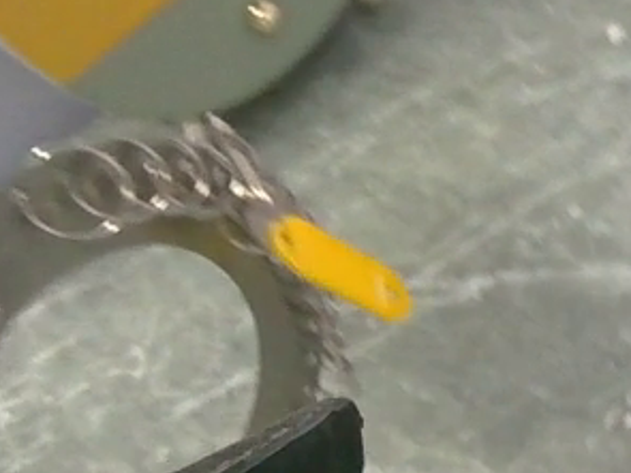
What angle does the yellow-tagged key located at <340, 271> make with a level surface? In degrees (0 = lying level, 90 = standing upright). 72°
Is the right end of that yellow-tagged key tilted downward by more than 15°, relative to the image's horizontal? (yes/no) Yes
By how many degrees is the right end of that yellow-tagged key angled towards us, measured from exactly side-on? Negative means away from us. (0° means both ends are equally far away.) -33
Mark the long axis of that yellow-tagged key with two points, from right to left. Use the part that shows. <412, 308> and <265, 233>
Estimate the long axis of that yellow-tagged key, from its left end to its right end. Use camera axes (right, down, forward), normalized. [0.75, 0.42, 0.51]
